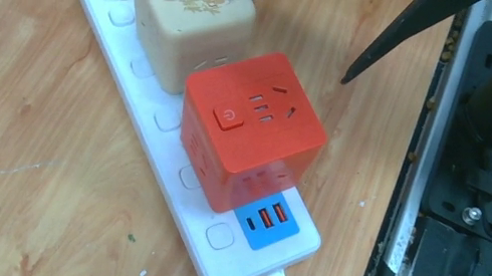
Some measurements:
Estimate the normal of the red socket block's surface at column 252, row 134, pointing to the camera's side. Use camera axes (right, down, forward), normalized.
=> x=0.19, y=-0.48, z=-0.86
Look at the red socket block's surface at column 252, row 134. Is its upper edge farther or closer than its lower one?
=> farther
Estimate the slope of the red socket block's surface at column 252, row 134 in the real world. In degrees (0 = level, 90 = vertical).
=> 2°
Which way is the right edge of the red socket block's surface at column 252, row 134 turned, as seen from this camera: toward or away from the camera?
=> away
